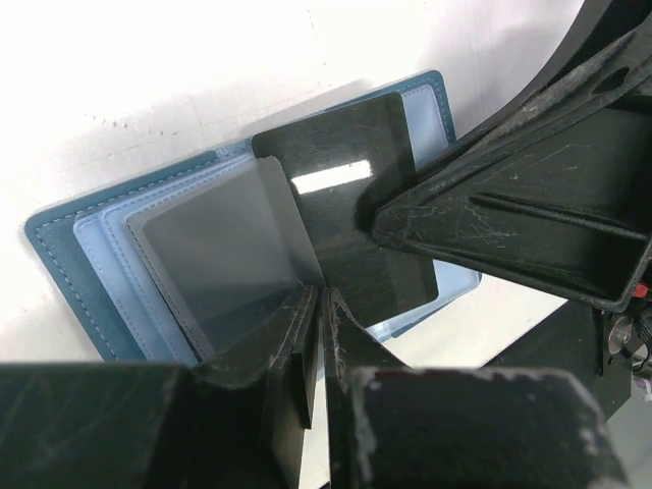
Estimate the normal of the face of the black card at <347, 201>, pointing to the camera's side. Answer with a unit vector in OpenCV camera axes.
(0.30, 0.29, -0.91)
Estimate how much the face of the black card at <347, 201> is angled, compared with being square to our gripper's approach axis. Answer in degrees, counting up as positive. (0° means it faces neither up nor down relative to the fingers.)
33
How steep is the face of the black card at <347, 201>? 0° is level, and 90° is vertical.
11 deg.
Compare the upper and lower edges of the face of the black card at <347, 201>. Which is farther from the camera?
Lower.
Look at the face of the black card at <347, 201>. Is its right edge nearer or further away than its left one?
Further away.
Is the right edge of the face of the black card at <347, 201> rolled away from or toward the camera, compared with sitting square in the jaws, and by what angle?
Away by 19 deg.
